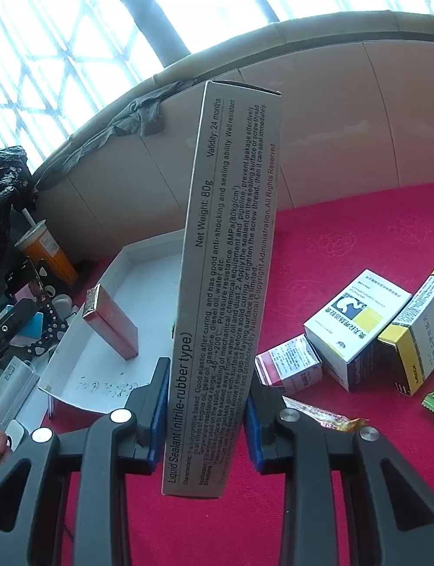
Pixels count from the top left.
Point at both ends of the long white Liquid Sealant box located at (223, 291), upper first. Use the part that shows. (243, 83) and (194, 498)
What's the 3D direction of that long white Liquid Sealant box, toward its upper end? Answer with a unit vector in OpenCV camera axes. [0.11, -0.99, -0.10]
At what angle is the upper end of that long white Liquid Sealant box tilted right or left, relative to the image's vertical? Right by 7°.
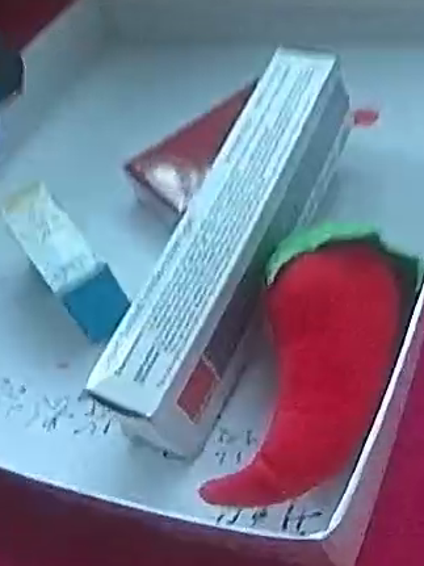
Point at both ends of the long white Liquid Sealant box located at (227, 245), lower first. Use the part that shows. (126, 432) and (325, 53)
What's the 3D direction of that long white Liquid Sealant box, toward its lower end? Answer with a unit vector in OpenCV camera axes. [-0.42, 0.82, -0.38]
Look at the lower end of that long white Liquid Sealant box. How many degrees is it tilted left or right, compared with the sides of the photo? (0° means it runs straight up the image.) Left by 28°.
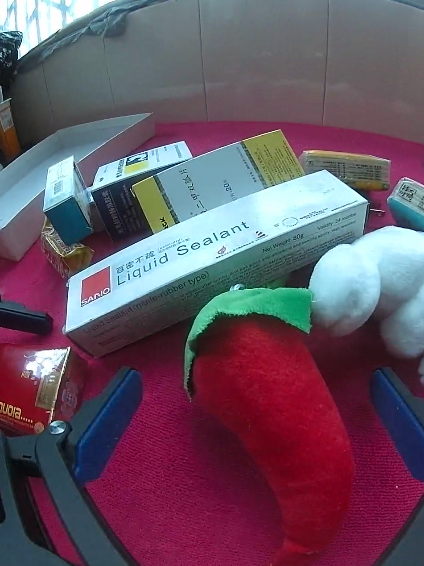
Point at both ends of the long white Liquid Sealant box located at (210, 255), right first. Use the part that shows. (364, 193) and (62, 328)
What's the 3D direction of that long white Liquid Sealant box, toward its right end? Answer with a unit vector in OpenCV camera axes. [0.91, -0.41, -0.02]
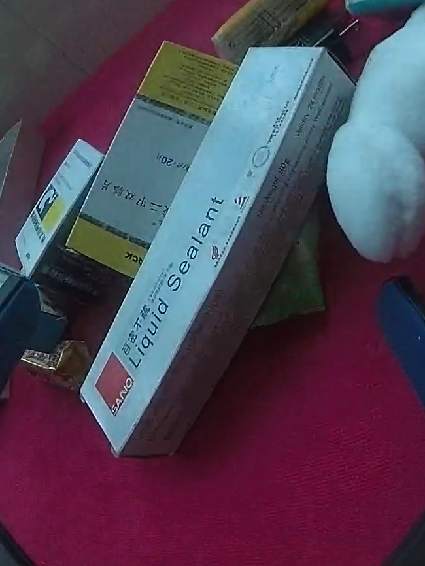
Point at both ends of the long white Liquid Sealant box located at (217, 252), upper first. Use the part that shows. (311, 44) and (114, 453)
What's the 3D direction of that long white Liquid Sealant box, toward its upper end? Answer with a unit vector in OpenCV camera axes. [0.43, -0.89, -0.19]
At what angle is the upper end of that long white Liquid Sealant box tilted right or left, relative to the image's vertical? Right by 26°.
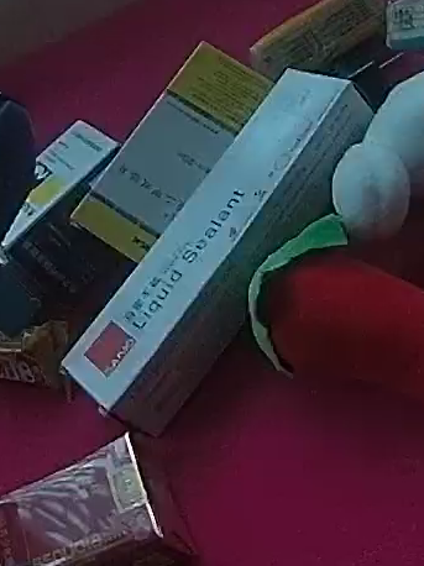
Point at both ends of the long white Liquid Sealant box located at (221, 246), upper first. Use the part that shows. (336, 75) and (104, 410)
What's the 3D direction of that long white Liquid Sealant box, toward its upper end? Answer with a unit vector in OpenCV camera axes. [0.56, -0.83, 0.06]
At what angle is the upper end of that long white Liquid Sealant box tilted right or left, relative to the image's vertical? Right by 35°.
